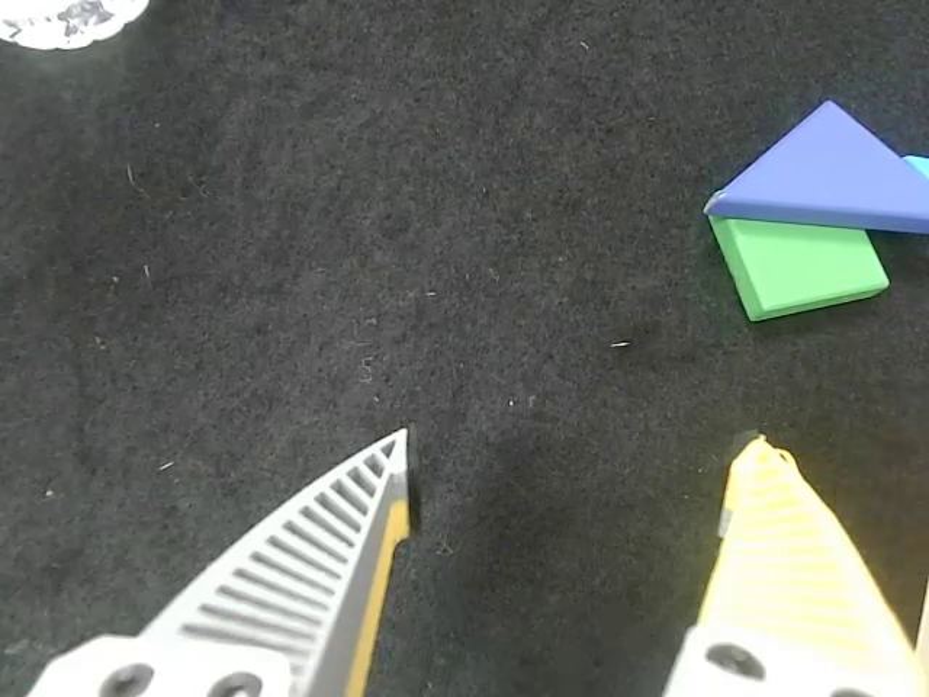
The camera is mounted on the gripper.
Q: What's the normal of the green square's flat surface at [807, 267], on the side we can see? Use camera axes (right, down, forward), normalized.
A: x=0.04, y=-0.26, z=-0.96
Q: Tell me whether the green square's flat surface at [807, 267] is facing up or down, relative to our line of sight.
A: up
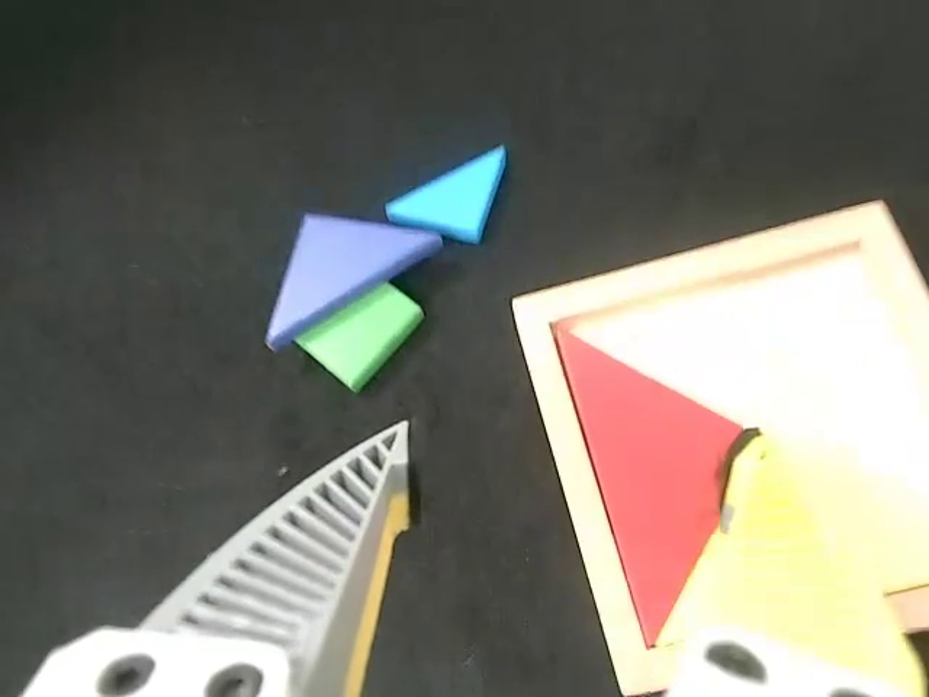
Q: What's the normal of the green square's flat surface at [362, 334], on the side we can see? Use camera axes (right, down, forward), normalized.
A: x=-0.10, y=-0.27, z=-0.96
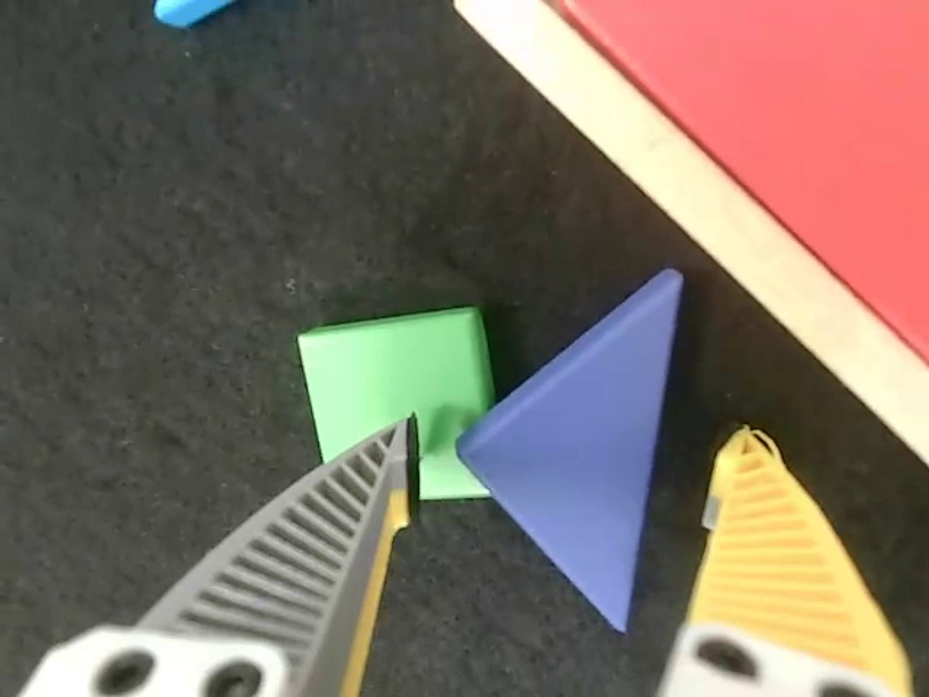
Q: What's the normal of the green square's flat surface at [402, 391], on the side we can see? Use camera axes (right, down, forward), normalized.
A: x=-0.25, y=0.20, z=-0.95
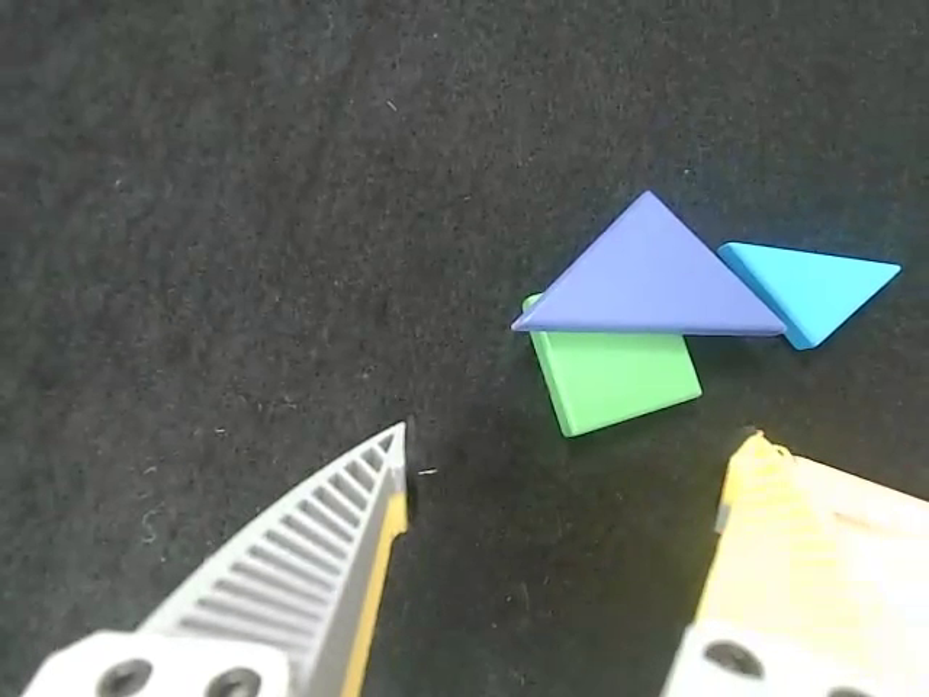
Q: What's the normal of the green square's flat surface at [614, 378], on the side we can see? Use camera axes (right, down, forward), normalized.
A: x=0.12, y=-0.11, z=-0.99
